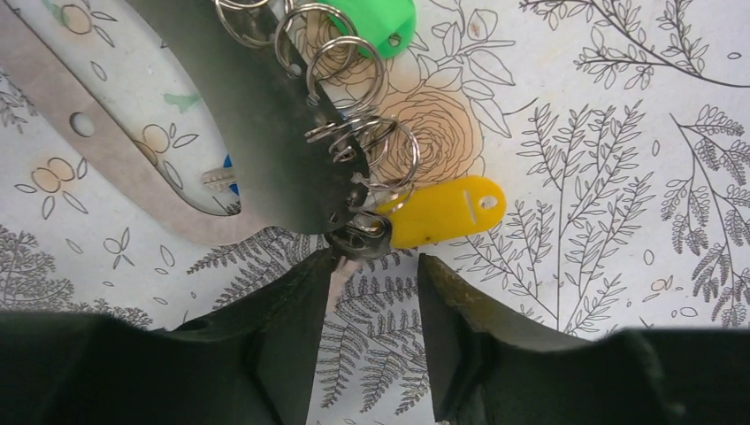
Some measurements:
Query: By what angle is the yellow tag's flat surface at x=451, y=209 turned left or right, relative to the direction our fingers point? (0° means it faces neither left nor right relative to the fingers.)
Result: Right by 4°.
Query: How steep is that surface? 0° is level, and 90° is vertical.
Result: 7°.
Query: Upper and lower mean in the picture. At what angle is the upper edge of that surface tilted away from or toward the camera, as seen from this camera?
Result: Toward the camera by 19°.
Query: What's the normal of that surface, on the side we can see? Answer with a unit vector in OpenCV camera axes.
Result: x=0.05, y=0.33, z=-0.94
